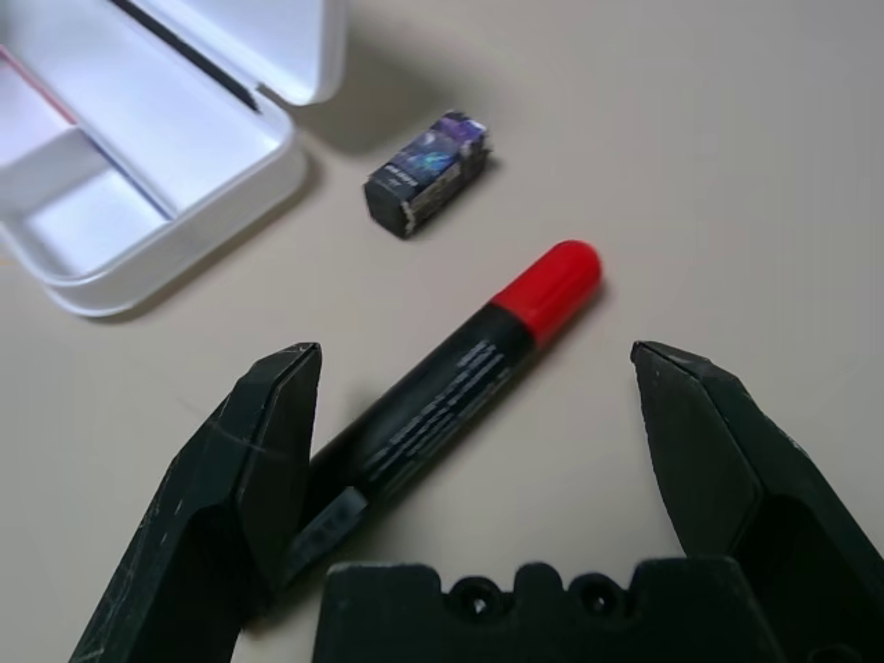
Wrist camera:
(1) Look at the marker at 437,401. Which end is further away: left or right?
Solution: right
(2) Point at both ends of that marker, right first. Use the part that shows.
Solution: 592,248 and 271,563
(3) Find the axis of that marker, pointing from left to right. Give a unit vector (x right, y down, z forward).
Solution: x=0.69, y=-0.64, z=0.33
